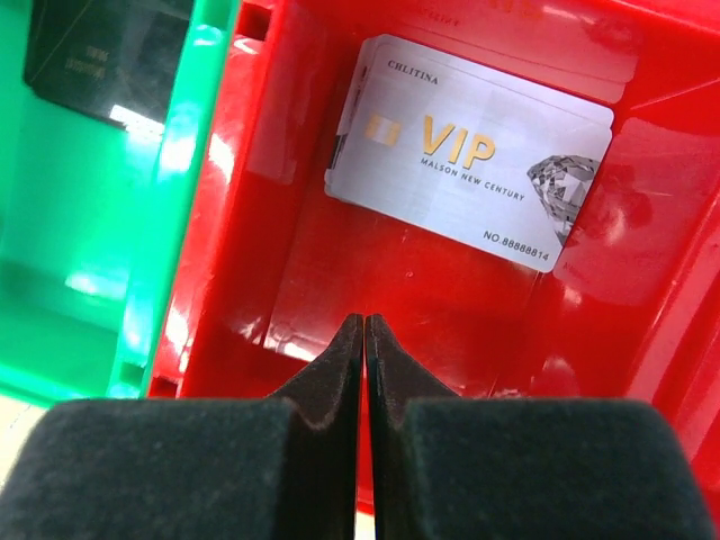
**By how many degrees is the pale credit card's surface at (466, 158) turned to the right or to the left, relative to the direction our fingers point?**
Left by 5°.

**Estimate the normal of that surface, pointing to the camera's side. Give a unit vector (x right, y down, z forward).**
(-0.09, 0.23, -0.97)

